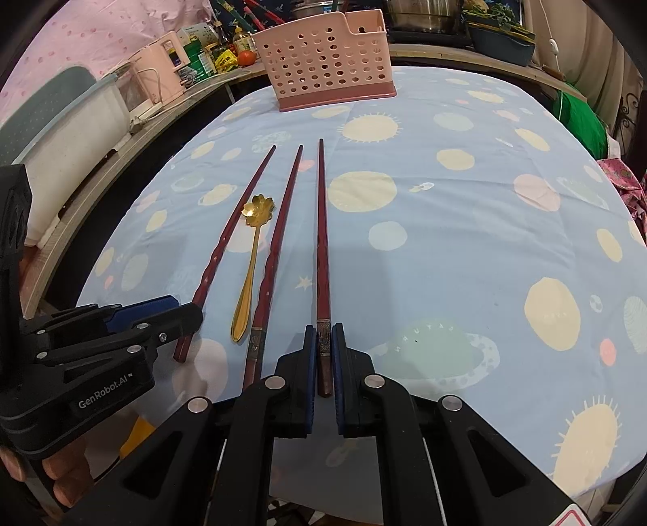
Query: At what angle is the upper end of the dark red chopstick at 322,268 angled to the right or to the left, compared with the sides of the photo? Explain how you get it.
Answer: Ends: upper 320,138; lower 325,397
Result: Left by 1°.
